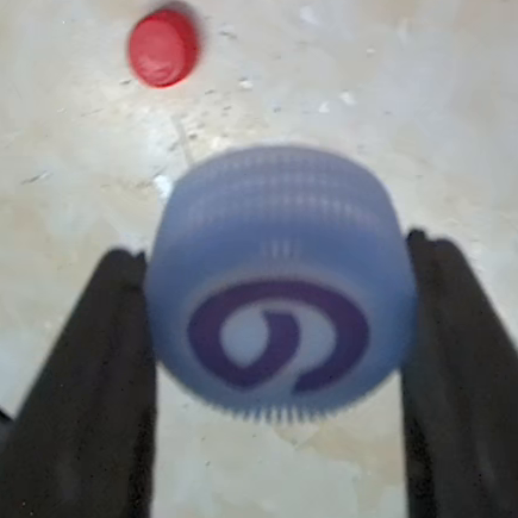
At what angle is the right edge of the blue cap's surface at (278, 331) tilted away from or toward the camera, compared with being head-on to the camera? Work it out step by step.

Normal (right, down, forward): x=-0.09, y=0.69, z=-0.72
Result: 6 deg toward the camera

